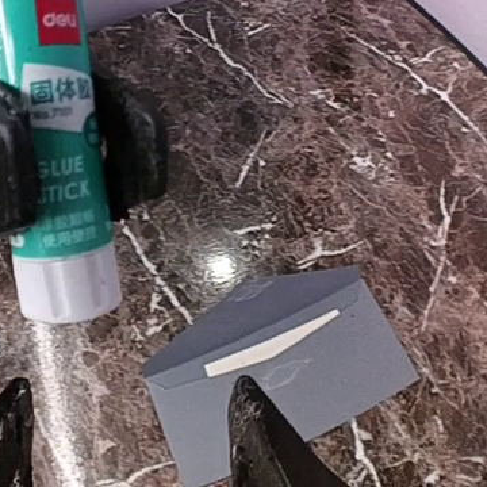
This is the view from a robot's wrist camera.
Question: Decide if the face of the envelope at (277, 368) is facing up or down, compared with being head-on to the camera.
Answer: up

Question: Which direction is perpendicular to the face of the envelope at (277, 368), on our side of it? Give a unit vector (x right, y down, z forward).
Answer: (-0.03, -0.45, -0.89)

